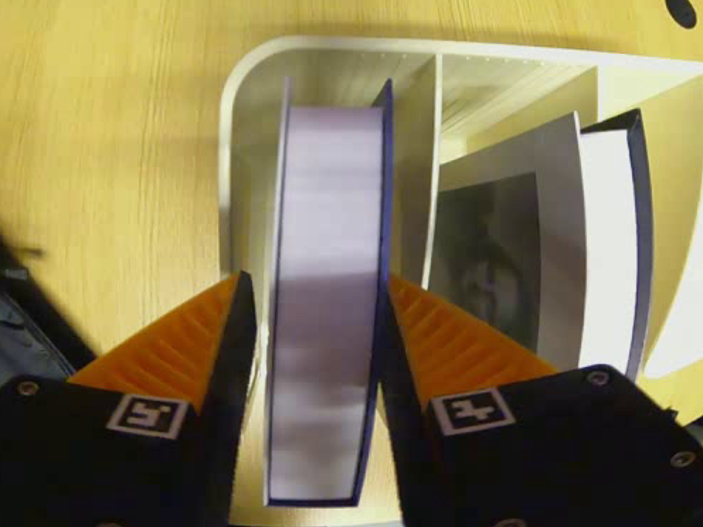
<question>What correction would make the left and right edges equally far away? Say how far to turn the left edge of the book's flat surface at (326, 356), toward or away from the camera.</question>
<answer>turn it away from the camera by 2°</answer>
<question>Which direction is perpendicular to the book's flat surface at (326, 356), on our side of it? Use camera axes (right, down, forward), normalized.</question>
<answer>[0.09, 0.07, -0.99]</answer>
